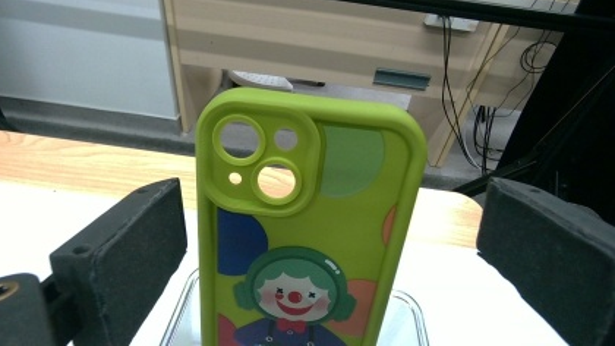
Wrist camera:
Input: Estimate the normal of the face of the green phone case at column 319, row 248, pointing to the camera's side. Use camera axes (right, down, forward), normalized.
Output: x=-0.03, y=0.40, z=-0.92
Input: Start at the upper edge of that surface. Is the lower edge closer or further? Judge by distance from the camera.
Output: Further.
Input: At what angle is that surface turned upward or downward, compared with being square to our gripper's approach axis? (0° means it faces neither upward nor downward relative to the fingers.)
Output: 6° downward.
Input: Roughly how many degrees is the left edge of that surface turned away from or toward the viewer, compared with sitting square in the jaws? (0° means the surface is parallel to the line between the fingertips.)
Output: 3° away from the viewer.
